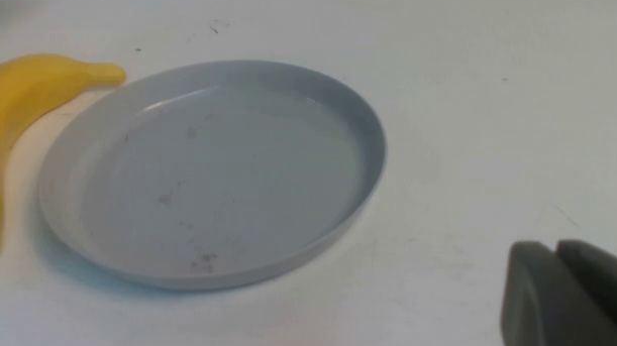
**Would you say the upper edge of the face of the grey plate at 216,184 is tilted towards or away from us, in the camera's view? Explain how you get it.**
Normal (right, down, forward): [-0.02, -0.74, -0.68]
Result: away from us

